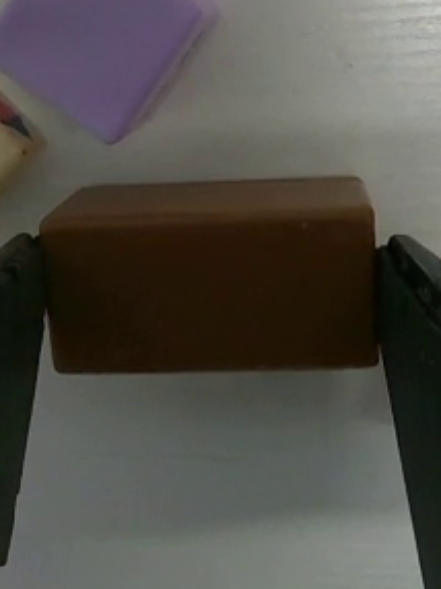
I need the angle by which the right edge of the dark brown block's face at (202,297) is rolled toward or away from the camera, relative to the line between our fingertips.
6° toward
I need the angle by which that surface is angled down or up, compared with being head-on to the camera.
26° down
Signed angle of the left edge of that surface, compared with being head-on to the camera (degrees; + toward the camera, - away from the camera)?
-7
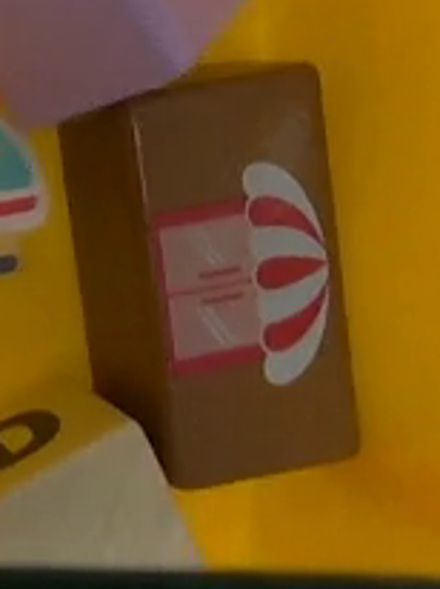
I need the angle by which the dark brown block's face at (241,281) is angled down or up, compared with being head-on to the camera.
9° down
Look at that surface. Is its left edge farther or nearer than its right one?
nearer
